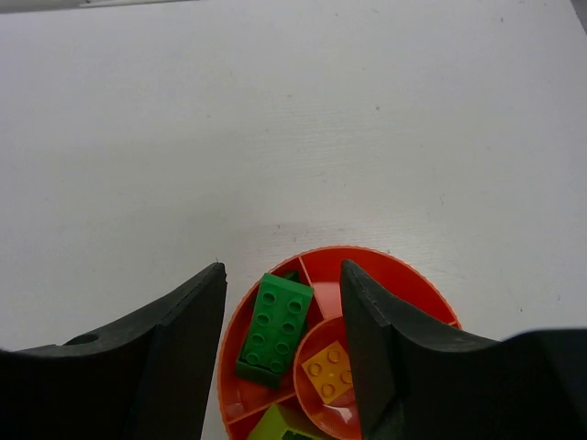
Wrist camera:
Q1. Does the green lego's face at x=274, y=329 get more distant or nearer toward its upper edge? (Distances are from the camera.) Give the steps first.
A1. Normal (right, down, forward): (-0.14, 0.10, -0.98)
Result: Nearer

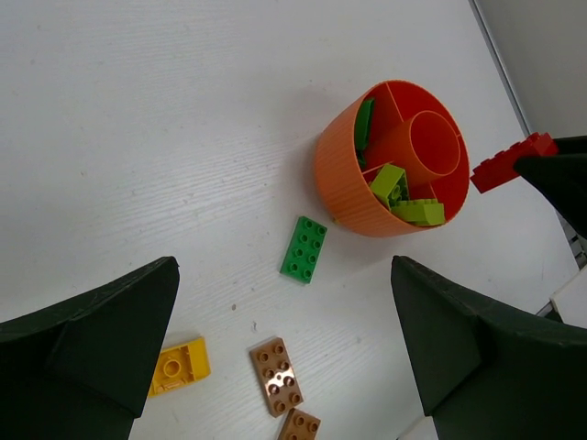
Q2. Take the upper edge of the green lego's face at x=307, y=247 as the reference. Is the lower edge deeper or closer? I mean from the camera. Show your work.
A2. Normal (right, down, forward): (0.42, -0.21, -0.89)
Result: Closer

